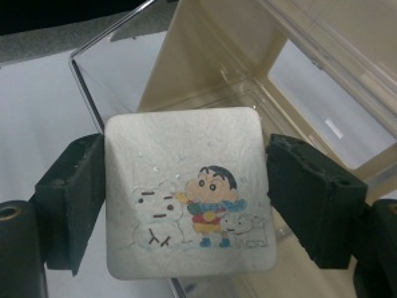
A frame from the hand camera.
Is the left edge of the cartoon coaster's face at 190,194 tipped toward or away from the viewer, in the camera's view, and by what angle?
4° toward.
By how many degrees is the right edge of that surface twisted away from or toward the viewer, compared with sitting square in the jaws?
2° toward.
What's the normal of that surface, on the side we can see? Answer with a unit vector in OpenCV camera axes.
(0.10, -0.23, -0.97)
